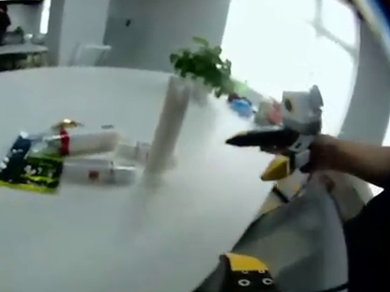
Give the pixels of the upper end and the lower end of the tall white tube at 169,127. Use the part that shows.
182,78 and 153,176
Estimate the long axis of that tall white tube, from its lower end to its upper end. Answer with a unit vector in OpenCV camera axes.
x=0.35, y=-0.85, z=-0.39
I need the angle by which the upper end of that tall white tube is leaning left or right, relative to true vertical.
2 degrees left
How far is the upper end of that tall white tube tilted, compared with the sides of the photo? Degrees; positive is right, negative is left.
16
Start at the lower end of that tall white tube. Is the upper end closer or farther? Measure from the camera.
closer
